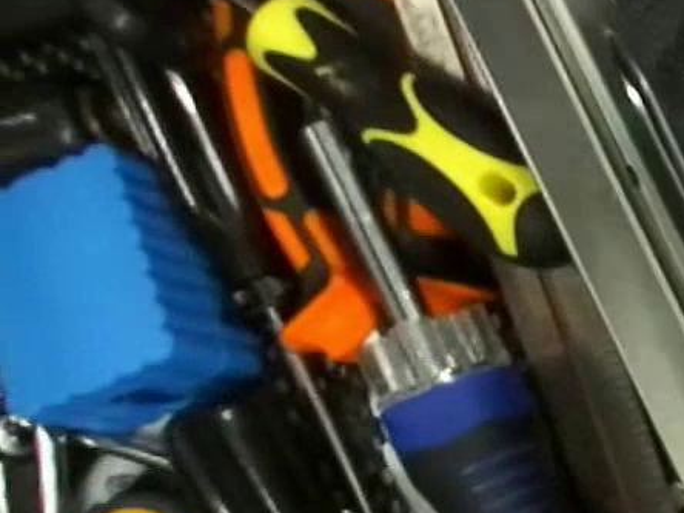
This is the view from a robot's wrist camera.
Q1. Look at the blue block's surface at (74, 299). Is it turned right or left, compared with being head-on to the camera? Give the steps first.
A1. Normal (right, down, forward): (-0.58, -0.23, -0.78)
Result: Left.

